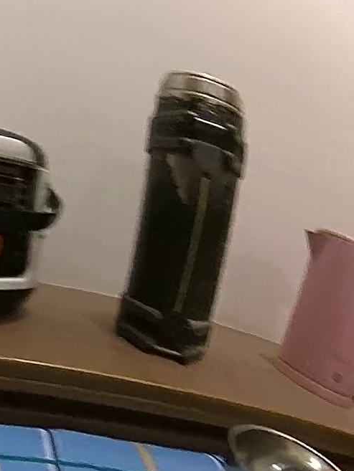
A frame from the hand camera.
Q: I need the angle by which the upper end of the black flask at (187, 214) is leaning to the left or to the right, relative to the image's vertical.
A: to the right by 8°
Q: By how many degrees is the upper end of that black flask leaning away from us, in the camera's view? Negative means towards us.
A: 4
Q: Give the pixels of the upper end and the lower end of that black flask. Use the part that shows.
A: (199, 73) and (158, 355)
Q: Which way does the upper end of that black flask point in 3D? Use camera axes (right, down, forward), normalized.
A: [0.22, -0.98, 0.01]
